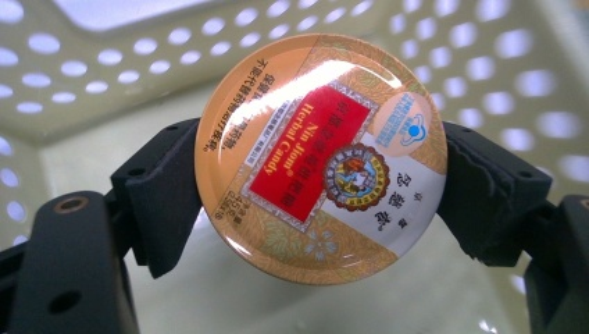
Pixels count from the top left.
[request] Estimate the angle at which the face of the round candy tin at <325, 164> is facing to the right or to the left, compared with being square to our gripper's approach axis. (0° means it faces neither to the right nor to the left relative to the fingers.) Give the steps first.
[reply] Normal (right, down, forward): x=-0.02, y=-0.07, z=-1.00
Fingers: x=0.00, y=-0.30, z=0.95
Result: left by 1°
